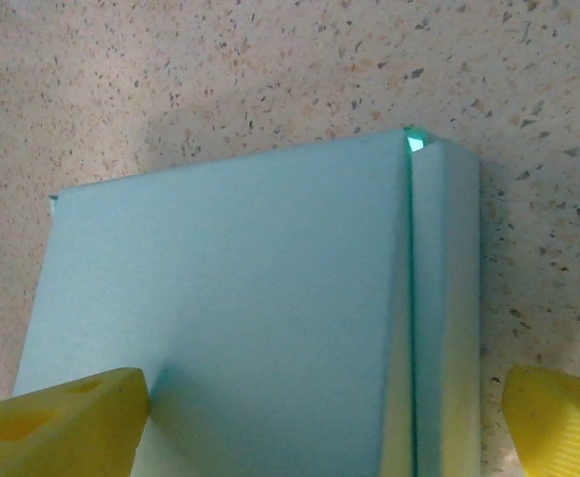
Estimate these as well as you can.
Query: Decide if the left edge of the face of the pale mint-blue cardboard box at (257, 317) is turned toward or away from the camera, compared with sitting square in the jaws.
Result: away from the camera
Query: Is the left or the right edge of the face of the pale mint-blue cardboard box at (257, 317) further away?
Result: the left edge
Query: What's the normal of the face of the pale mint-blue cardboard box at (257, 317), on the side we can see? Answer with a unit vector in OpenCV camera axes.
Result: x=-0.53, y=-0.25, z=-0.81
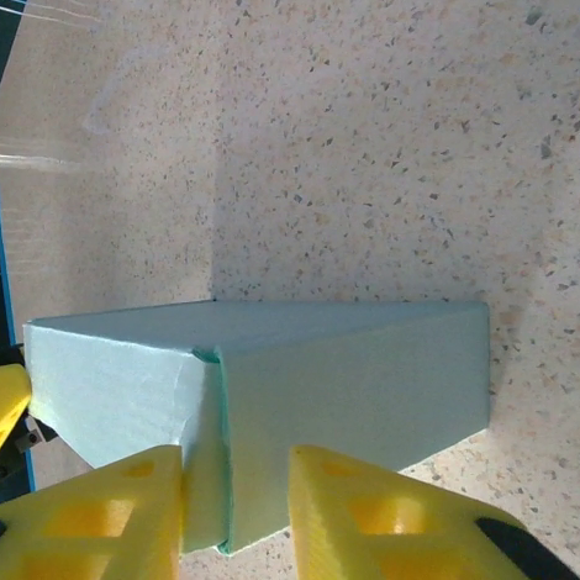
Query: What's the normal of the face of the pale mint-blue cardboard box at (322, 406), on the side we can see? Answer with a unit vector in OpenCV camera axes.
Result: x=0.65, y=0.04, z=-0.76
